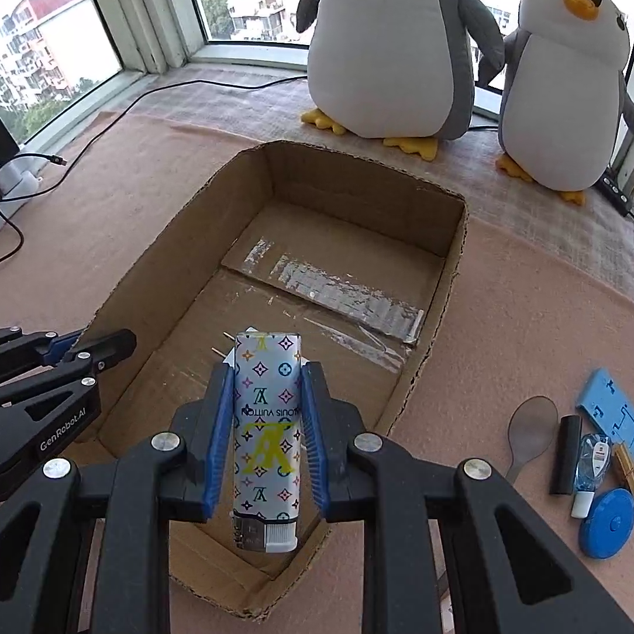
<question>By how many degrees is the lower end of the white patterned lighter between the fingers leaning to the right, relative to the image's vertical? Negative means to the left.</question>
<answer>1</answer>
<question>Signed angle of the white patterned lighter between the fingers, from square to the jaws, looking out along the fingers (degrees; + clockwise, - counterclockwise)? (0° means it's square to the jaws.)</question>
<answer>-1</answer>
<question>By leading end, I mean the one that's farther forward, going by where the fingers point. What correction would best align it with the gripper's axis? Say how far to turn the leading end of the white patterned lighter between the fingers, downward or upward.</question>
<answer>Turn it down by 56°.</answer>
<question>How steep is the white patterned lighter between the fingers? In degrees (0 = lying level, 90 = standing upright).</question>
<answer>14°.</answer>
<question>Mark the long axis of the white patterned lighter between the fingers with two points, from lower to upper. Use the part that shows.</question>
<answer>column 270, row 548 and column 267, row 328</answer>
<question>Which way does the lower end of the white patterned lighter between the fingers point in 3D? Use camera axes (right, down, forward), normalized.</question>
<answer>[0.05, 0.97, -0.22]</answer>
